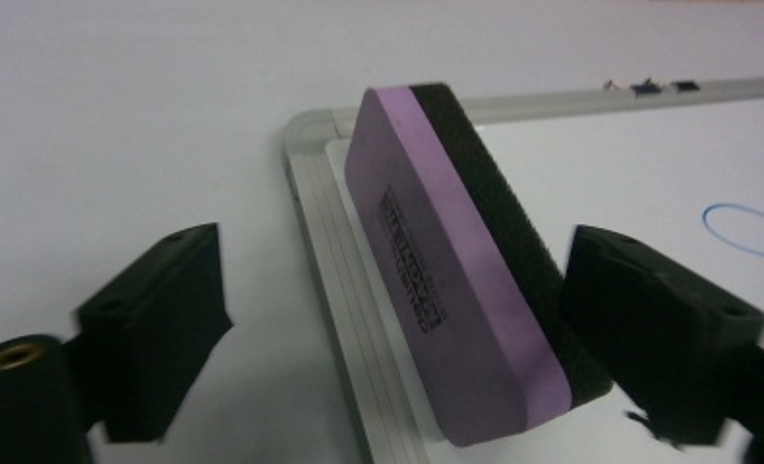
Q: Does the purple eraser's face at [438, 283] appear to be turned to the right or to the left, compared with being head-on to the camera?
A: Left
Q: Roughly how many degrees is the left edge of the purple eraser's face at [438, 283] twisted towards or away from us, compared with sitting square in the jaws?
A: 67° away
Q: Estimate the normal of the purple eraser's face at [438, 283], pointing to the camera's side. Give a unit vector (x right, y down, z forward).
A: x=-0.89, y=0.17, z=-0.42
